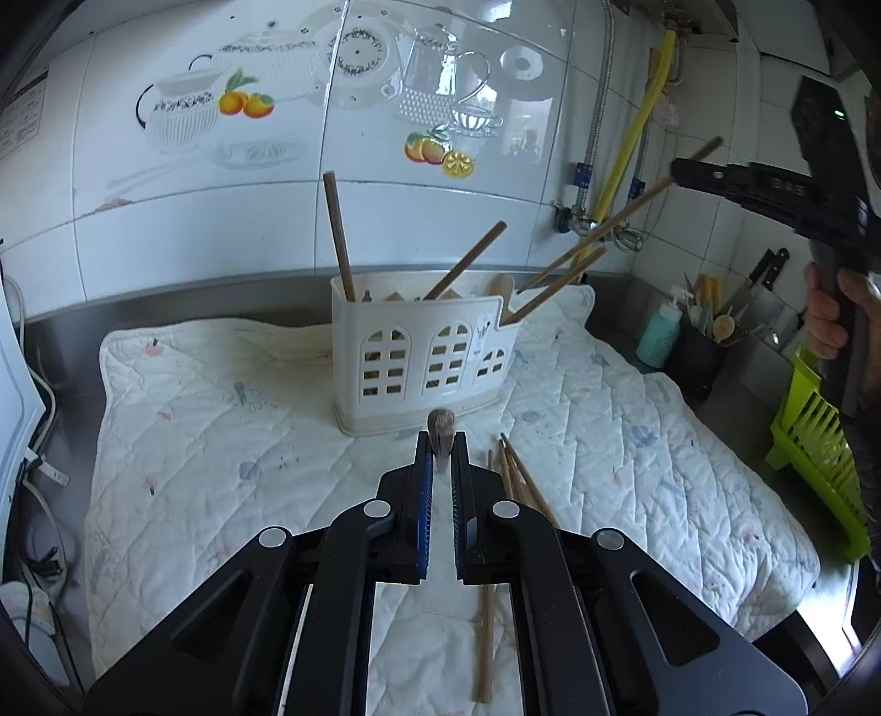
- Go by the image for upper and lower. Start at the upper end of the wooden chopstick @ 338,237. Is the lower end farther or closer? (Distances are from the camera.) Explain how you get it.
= Ends: lower 352,302; upper 328,172
Axis, upper to lower (right, down, forward): x=-0.01, y=0.64, z=0.77
Result: farther
